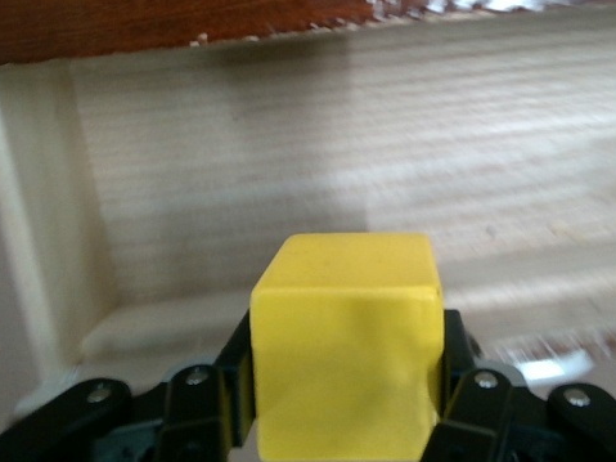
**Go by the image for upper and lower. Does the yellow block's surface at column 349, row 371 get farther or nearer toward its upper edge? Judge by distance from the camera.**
Nearer.

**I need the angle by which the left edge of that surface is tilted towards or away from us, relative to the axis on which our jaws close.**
Away by 1°.

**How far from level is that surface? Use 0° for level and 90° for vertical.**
4°.

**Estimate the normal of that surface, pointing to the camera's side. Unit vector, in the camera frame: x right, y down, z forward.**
x=-0.16, y=0.23, z=-0.96

